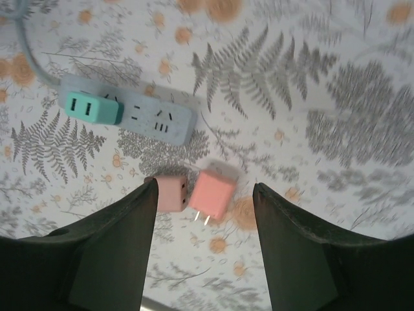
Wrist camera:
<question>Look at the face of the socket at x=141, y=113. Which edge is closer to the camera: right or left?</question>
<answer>Right.</answer>
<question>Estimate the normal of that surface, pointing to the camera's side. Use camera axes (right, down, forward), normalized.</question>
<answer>x=-0.24, y=0.07, z=-0.97</answer>
